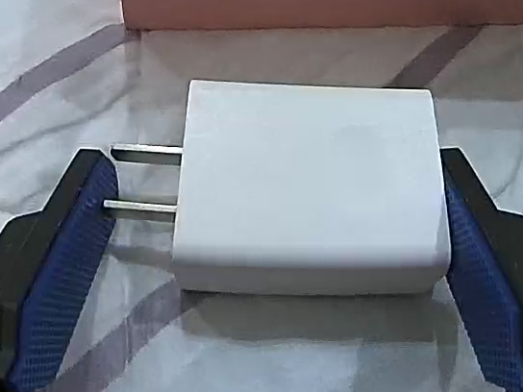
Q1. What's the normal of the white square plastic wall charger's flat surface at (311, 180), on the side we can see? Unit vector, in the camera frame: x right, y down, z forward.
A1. x=0.08, y=-0.35, z=-0.93

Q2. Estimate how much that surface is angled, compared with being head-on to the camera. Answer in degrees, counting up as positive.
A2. 23

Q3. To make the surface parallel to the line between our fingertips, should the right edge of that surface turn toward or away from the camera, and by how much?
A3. turn it toward the camera by 4 degrees

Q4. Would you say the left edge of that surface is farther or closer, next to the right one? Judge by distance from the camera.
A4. closer

